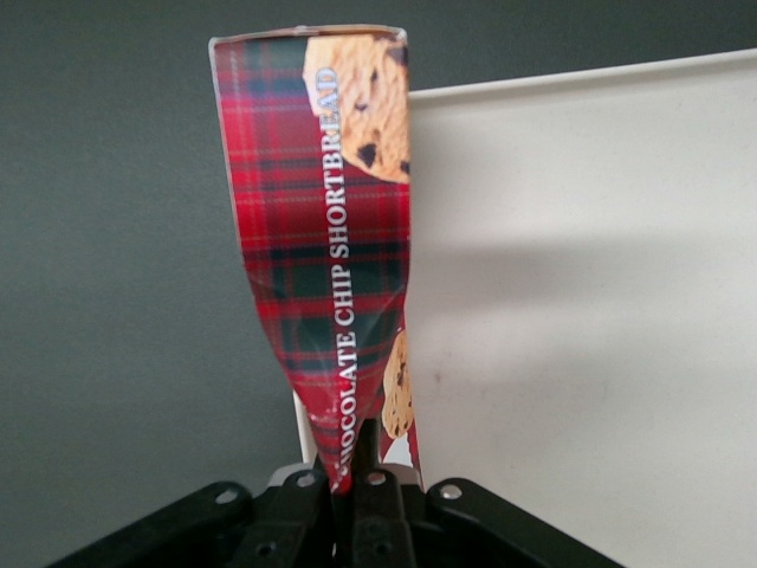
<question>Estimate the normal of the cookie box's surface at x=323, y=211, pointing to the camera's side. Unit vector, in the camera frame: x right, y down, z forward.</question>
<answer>(0.02, 0.24, -0.97)</answer>
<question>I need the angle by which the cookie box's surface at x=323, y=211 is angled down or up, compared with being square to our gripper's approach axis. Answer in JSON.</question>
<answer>{"direction": "down", "degrees": 5}</answer>
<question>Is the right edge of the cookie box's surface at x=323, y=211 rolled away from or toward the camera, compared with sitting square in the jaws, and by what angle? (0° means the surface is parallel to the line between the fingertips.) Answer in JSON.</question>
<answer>{"direction": "away", "degrees": 1}</answer>
